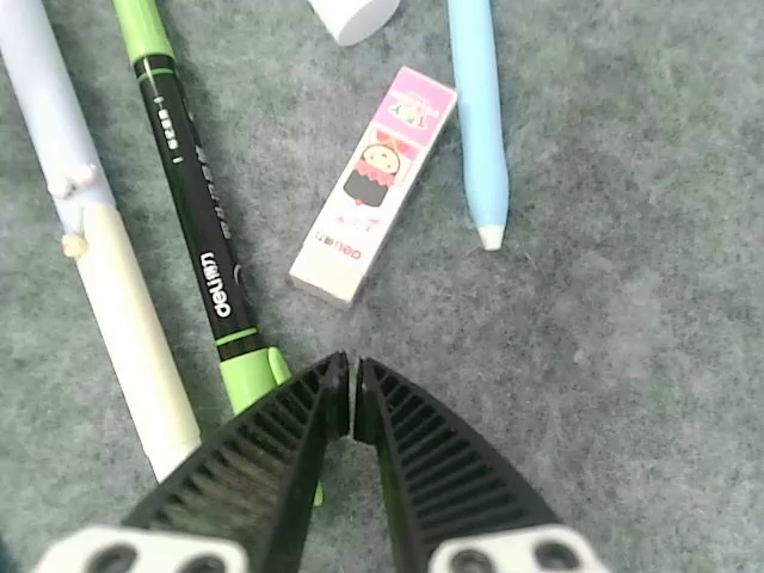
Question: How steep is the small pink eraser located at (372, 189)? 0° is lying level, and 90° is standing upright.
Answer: 1 deg

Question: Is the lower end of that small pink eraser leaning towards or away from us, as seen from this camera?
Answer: towards us

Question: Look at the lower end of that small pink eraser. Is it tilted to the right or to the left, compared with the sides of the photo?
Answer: to the left

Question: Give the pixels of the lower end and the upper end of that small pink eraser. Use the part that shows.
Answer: (314, 293) and (434, 77)

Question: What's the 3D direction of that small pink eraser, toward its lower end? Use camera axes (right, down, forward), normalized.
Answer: (-0.46, 0.87, -0.15)

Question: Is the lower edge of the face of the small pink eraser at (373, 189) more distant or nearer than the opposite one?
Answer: nearer

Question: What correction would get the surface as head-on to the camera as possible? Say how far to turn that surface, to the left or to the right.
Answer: turn it to the left by 4 deg

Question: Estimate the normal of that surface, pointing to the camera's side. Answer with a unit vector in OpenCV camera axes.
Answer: (0.08, -0.13, -0.99)

